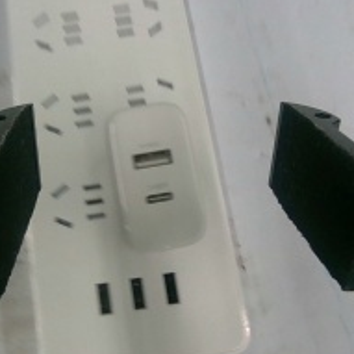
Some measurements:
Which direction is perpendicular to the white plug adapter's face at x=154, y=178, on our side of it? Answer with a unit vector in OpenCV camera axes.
x=0.09, y=-0.17, z=-0.98
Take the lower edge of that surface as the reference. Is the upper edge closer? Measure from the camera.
No.
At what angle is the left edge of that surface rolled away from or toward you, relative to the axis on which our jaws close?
Away from me by 2 deg.
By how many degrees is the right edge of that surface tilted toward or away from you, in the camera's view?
Away from me by 2 deg.
